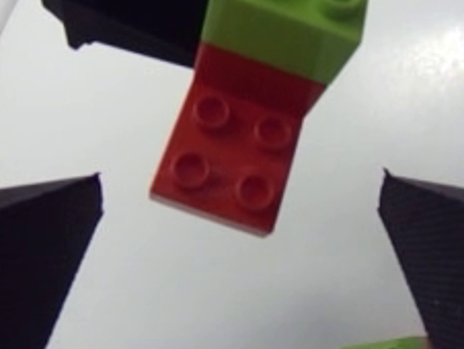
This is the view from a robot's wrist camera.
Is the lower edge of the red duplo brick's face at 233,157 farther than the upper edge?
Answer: No.
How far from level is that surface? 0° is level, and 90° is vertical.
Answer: 41°.
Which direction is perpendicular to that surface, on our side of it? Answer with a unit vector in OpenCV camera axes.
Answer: x=0.07, y=-0.26, z=-0.96
